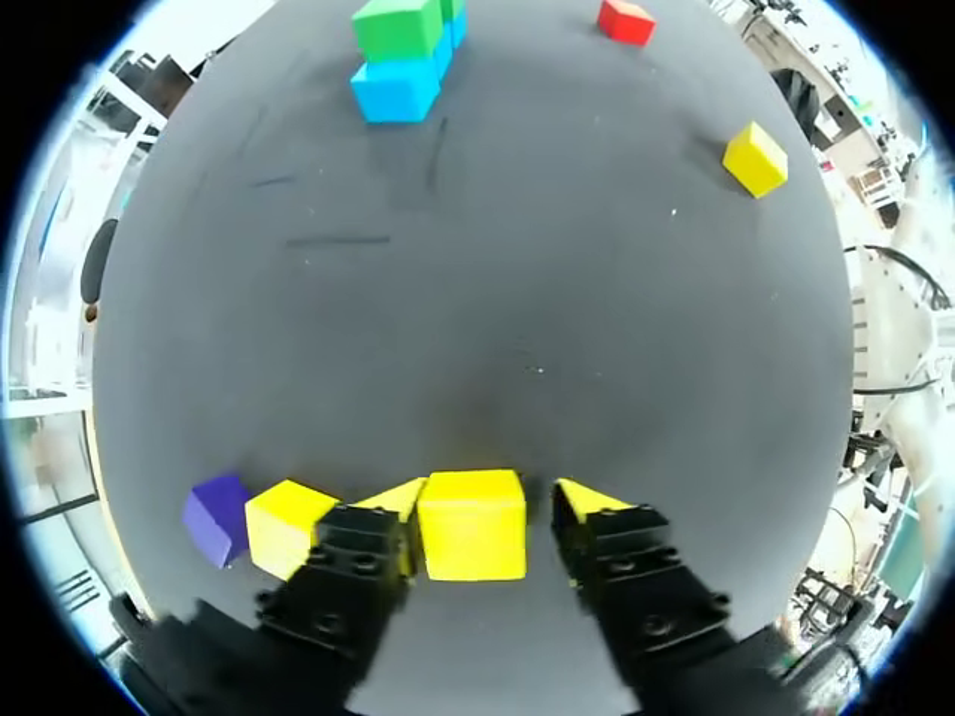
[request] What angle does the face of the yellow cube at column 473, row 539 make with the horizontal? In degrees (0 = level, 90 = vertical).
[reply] 3°
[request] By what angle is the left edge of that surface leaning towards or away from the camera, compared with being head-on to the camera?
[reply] 1° away from the camera
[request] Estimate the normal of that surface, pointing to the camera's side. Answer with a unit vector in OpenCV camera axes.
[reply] [0.00, -0.10, -1.00]
